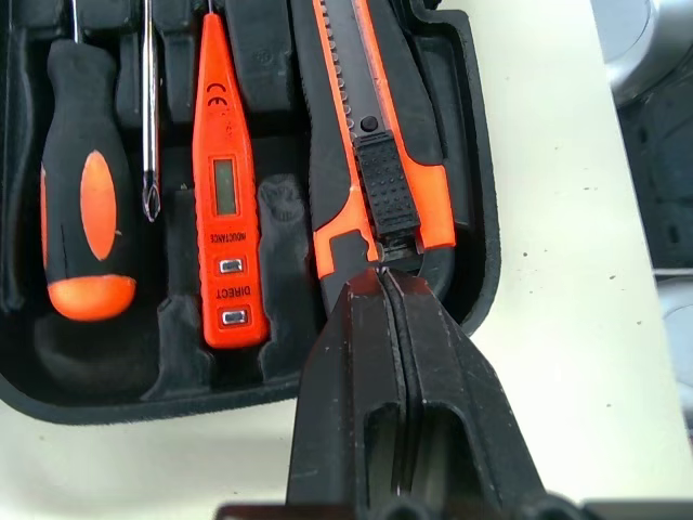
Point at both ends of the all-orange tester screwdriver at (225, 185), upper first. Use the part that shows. (212, 0) and (237, 348)
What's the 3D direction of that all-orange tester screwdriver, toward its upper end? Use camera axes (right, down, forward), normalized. (-0.13, -0.97, 0.22)
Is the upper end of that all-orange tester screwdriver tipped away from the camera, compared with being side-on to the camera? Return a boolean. true
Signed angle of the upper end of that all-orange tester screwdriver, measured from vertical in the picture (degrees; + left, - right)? 4
